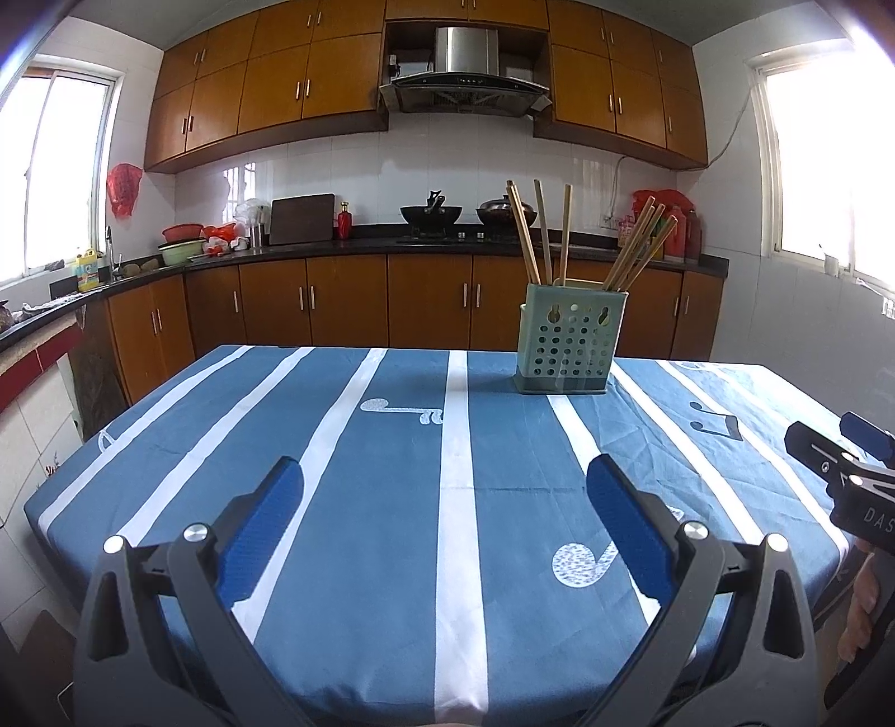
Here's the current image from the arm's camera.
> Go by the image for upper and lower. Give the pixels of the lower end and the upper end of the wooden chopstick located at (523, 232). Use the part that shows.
(535, 285) and (509, 179)
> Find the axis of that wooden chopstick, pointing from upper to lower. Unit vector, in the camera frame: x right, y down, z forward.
[0.31, 0.74, 0.59]
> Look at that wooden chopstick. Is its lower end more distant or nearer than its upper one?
More distant.
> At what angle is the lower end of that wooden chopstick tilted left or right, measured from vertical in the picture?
Right by 14°.
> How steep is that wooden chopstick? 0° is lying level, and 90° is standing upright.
64°.
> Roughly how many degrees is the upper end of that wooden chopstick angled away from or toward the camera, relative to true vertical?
Toward the camera by 21°.
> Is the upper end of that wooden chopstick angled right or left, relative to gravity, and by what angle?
Left by 17°.
